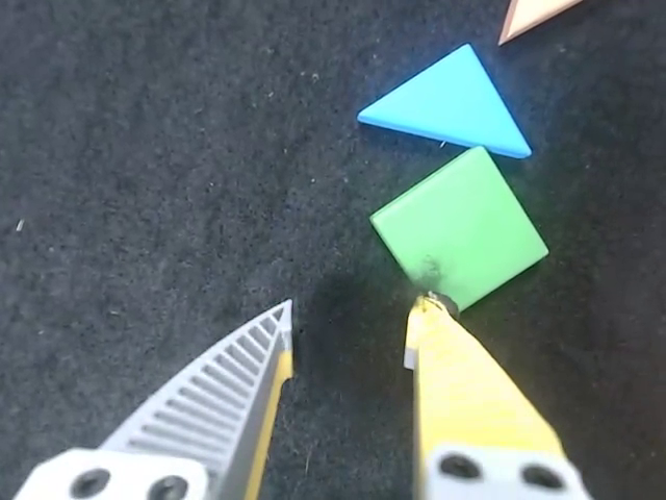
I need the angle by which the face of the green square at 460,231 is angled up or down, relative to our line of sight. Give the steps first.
Normal (right, down, forward): [0.00, 0.13, -0.99]
Result: Down by 5 degrees.
